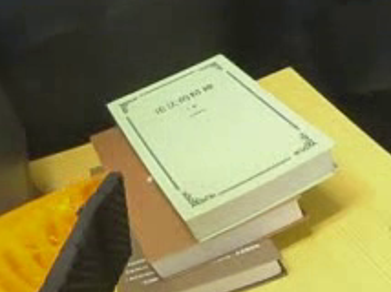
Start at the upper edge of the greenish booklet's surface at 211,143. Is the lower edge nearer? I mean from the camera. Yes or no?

Yes.

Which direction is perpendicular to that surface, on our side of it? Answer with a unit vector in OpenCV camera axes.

[-0.32, -0.65, -0.69]

